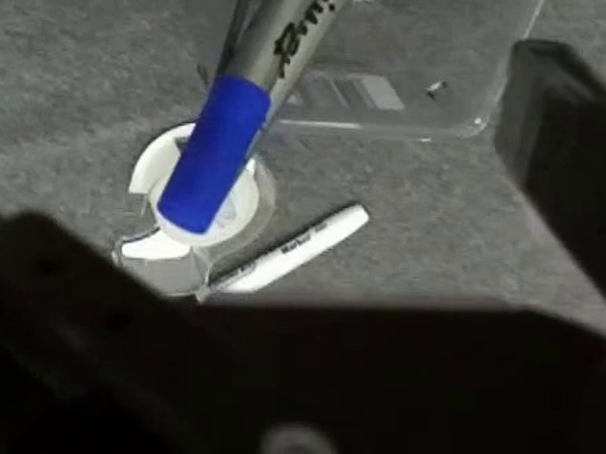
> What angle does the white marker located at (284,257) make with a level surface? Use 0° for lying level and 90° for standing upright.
0°
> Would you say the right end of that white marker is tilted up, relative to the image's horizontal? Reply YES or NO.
YES
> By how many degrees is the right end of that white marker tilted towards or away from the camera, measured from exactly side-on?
3° towards
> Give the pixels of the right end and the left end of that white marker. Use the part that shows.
(367,212) and (202,301)
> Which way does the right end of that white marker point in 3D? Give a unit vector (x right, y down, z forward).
(0.87, -0.49, -0.02)
